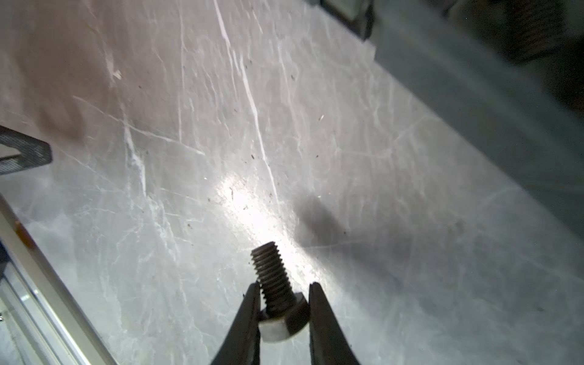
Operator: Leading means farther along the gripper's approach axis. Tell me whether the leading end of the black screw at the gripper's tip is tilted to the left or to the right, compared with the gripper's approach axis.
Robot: to the left
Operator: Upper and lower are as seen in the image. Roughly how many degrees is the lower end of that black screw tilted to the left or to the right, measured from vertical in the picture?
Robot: to the right by 17 degrees
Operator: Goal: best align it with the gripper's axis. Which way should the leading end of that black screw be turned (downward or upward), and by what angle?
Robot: turn it downward by 36 degrees
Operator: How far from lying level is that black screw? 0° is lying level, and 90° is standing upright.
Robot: 23 degrees
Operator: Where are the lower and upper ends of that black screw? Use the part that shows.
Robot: <283, 313> and <263, 245>
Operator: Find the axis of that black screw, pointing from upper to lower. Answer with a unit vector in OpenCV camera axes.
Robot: [0.37, 0.84, -0.39]
